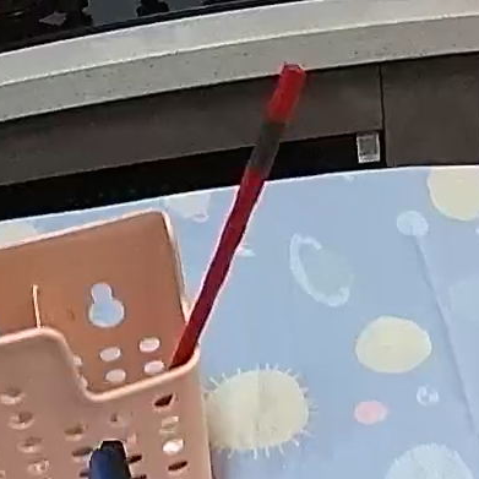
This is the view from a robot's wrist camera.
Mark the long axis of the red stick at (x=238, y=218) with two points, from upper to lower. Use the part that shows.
(x=296, y=65) and (x=175, y=370)
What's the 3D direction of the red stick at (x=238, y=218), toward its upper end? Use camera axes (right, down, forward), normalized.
(0.36, -0.88, -0.31)
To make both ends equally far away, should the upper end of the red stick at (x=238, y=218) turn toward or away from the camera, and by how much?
turn it 17 degrees away from the camera
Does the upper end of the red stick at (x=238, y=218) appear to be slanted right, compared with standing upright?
yes
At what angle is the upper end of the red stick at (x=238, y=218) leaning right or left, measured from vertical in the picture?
22 degrees right
